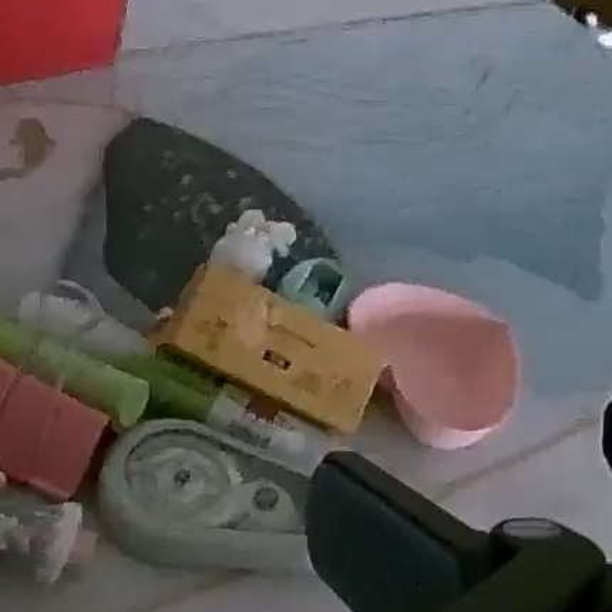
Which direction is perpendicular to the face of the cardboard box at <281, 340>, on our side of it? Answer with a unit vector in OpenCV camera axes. [0.28, -0.14, -0.95]
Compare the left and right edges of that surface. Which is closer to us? the left edge
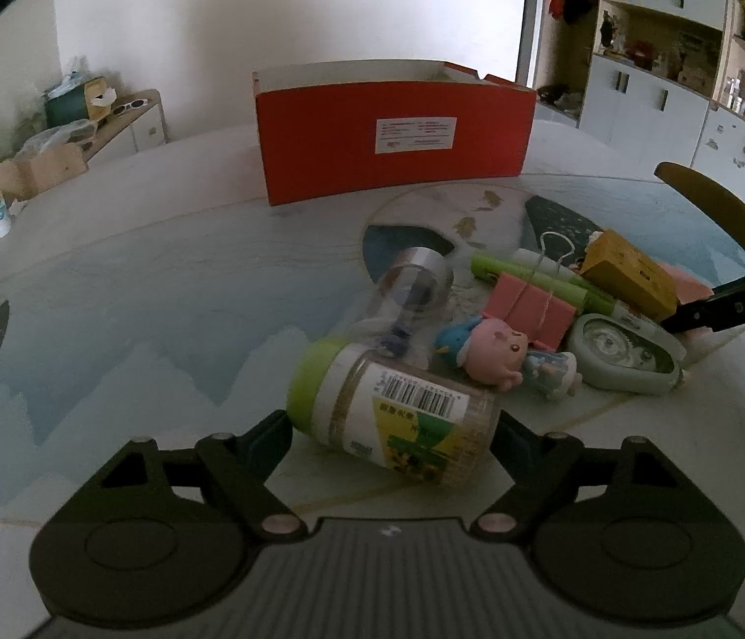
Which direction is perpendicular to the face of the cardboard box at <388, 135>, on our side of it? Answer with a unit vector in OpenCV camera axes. [0.31, 0.73, -0.61]
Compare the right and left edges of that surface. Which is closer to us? the left edge
